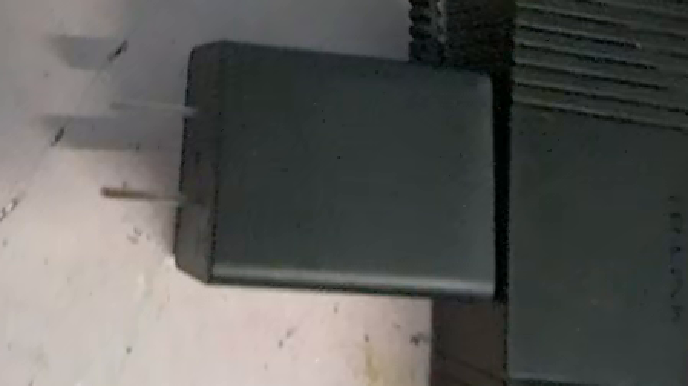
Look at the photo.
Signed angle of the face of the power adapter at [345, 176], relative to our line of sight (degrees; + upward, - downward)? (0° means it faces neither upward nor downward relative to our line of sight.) -3
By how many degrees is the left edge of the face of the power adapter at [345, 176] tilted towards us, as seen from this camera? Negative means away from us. 20
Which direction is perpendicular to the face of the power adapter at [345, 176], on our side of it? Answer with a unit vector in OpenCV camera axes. [0.34, 0.07, -0.94]
